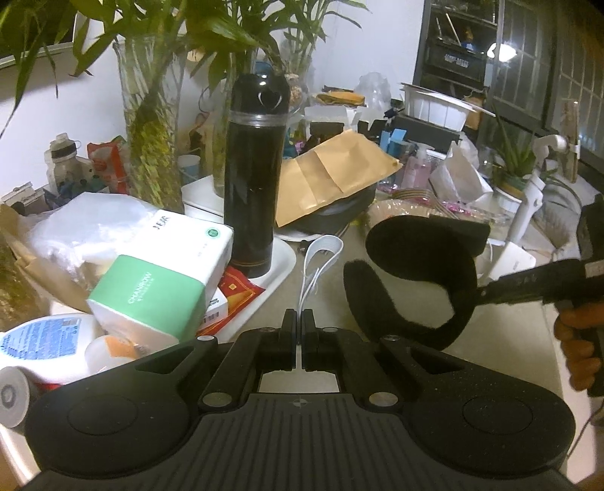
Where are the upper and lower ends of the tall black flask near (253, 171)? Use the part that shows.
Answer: (261, 66) and (250, 278)
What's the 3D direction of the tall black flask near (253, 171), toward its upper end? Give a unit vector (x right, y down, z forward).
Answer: (0.12, -0.84, -0.53)
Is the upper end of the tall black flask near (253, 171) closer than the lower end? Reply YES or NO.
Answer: YES
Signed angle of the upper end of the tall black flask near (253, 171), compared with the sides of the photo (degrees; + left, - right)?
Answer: -3
